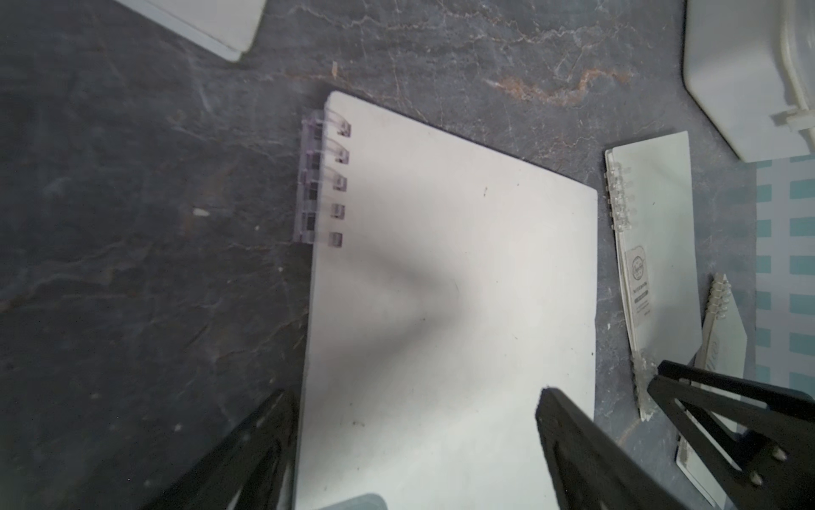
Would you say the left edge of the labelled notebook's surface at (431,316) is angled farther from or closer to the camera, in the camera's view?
closer
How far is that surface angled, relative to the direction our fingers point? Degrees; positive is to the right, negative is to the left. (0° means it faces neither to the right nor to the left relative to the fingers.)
33
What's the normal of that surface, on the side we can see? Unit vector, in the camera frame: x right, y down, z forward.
x=0.49, y=0.00, z=-0.87
